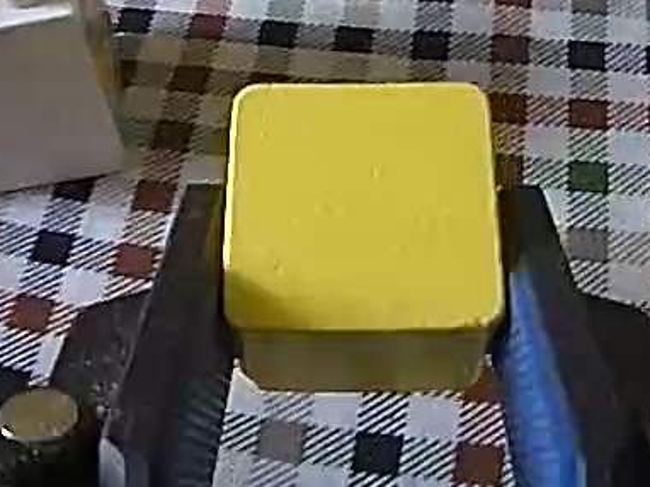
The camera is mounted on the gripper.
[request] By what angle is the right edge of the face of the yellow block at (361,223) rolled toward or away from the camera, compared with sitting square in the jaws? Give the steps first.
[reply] Normal (right, down, forward): (-0.06, -0.36, -0.93)
Line between the fingertips: (1.00, 0.01, -0.02)
Result: 2 deg toward
